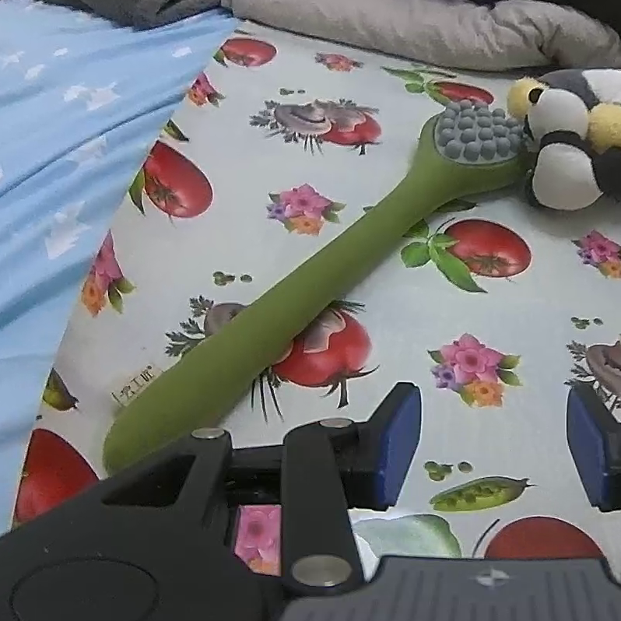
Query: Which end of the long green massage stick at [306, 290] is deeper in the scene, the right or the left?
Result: The right end
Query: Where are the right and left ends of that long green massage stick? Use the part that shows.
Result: [513, 114] and [113, 476]
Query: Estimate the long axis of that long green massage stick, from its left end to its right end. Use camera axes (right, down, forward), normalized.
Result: (0.60, -0.56, 0.57)
